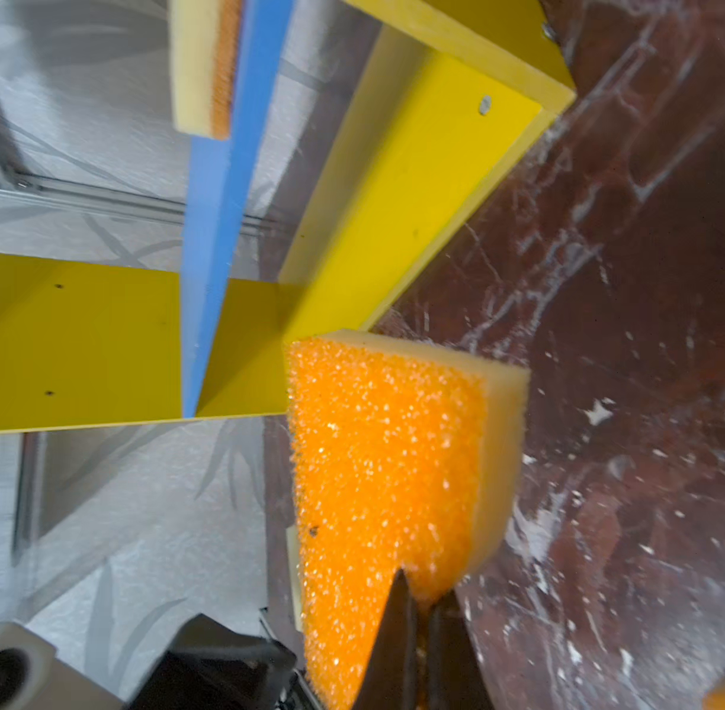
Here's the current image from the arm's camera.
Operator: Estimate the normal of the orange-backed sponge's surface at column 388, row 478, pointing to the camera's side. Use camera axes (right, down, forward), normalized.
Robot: [-0.77, 0.10, -0.63]
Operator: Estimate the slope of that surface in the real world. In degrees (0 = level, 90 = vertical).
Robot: 15 deg.
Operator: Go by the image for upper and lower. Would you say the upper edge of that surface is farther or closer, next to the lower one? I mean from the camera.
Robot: Closer.
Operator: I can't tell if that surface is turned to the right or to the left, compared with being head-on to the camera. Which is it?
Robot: Left.
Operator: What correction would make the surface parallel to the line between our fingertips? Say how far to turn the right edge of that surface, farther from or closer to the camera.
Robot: Turn it 44 deg farther from the camera.
